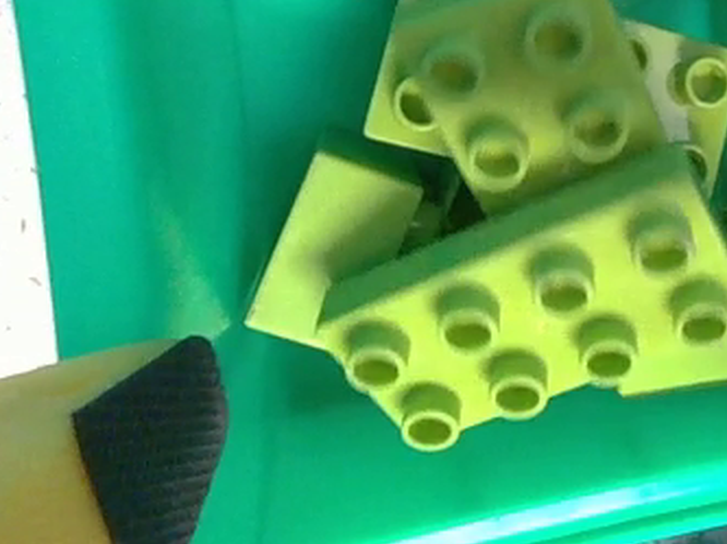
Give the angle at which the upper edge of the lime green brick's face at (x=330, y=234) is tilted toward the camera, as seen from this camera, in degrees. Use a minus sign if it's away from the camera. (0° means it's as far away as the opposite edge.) 16
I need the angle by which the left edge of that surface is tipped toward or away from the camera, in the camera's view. Away by 3 deg
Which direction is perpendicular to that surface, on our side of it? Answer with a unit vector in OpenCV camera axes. [-0.02, 0.31, -0.95]
